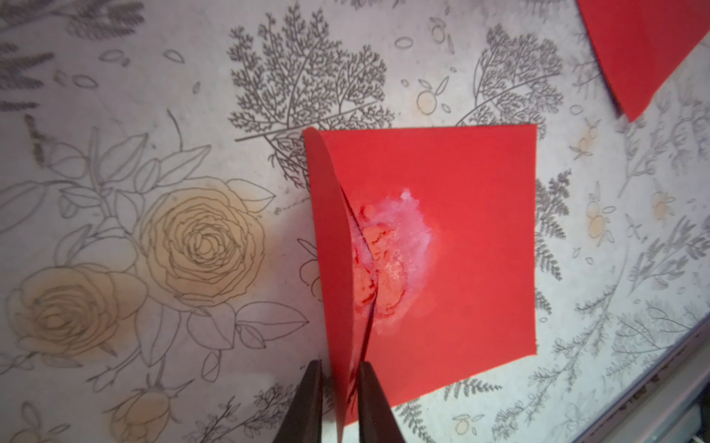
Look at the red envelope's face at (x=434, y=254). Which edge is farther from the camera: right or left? the right edge
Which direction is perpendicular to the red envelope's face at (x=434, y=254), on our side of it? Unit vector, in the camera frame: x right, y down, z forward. [0.34, 0.05, -0.94]
